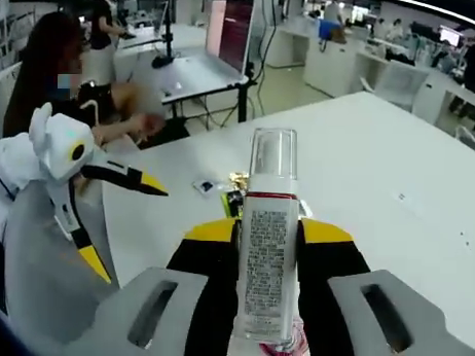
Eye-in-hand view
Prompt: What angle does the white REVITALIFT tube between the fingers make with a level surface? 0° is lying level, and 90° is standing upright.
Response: 31 deg.

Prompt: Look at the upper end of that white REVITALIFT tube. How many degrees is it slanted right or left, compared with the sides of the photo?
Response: Right by 2 deg.

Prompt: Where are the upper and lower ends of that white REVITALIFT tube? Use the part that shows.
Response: (274, 128) and (266, 343)

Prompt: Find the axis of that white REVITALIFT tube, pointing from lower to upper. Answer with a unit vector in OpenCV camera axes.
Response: [0.09, -0.97, 0.24]

